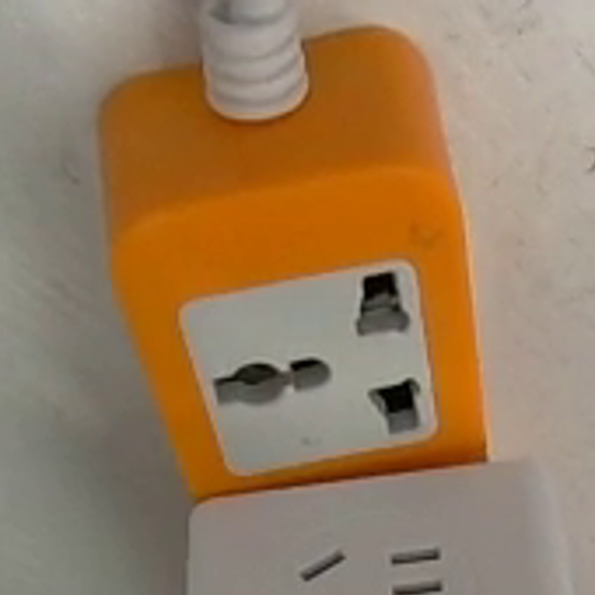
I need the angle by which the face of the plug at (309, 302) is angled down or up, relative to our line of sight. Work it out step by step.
Normal (right, down, forward): [0.08, 0.60, -0.80]
Result: 37 degrees down
